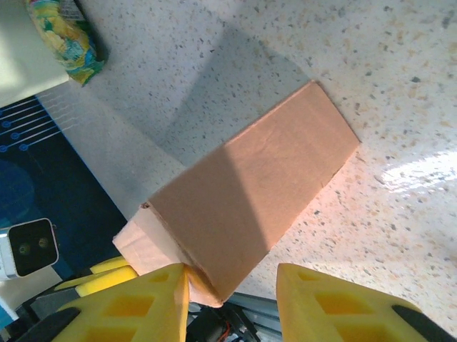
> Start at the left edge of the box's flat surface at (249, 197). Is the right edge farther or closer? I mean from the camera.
farther
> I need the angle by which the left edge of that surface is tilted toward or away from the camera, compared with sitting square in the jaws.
28 deg toward
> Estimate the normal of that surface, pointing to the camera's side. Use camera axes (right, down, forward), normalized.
[0.46, -0.22, -0.86]
